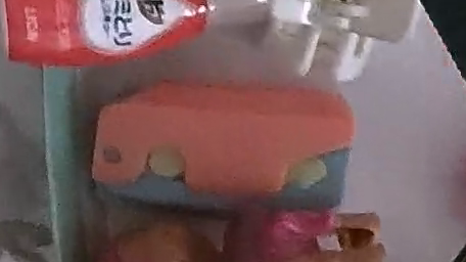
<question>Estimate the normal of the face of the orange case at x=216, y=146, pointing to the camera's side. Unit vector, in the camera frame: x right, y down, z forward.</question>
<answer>(-0.07, 0.27, -0.96)</answer>
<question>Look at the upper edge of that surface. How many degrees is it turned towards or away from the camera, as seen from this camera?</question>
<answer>17 degrees towards</answer>
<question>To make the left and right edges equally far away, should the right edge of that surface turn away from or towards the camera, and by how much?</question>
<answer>Turn it 6 degrees away from the camera</answer>
